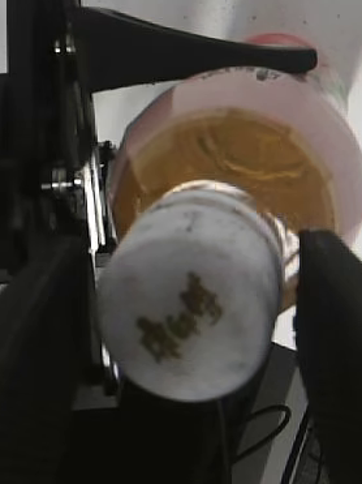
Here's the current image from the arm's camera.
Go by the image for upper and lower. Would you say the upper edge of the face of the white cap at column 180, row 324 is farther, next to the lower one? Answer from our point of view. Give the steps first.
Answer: Normal (right, down, forward): (-0.21, 0.30, -0.93)
Result: no
